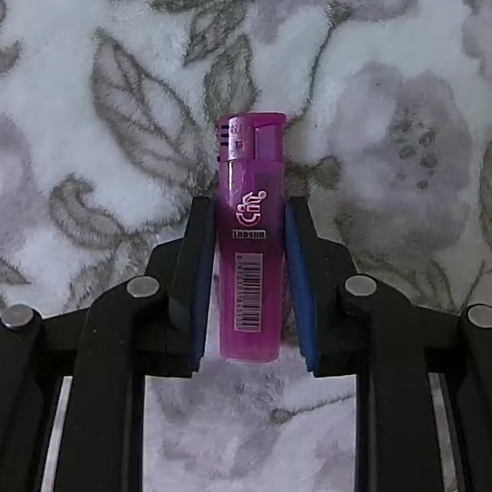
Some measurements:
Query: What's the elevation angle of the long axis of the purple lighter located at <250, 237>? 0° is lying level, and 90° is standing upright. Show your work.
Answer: Ends: upper <252, 113>; lower <246, 361>
Axis, lower to upper (right, down, forward): (0.02, -0.97, -0.25)
Up: (0.13, 0.21, -0.97)
Result: 2°
